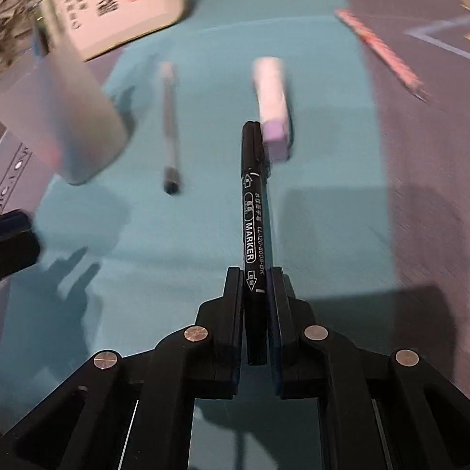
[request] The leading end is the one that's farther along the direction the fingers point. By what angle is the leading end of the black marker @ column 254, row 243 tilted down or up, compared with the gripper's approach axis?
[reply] 46 deg up
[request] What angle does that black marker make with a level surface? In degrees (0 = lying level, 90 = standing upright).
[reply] 2 deg
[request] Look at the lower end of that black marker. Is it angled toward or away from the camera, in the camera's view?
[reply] Toward the camera
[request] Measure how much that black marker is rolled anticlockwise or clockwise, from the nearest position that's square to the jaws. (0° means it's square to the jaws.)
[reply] 3 deg anticlockwise
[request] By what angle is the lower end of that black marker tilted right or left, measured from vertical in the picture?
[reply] 2 deg right
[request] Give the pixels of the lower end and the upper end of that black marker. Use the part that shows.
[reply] column 258, row 364 and column 249, row 122
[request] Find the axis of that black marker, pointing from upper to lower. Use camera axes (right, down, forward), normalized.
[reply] [0.01, 0.93, -0.38]
